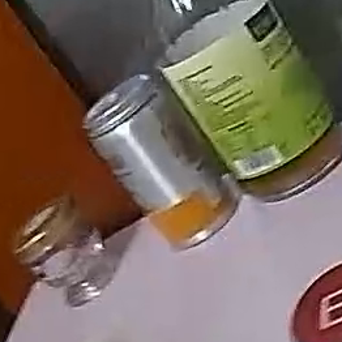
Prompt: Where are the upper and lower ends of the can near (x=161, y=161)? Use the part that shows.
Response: (x=112, y=89) and (x=212, y=235)

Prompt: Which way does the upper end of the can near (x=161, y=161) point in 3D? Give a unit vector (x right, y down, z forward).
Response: x=-0.55, y=-0.78, z=-0.29

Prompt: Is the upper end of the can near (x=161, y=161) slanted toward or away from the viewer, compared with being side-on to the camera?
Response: toward

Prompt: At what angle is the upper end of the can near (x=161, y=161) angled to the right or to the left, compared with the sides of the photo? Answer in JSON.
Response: {"direction": "left", "degrees": 35}

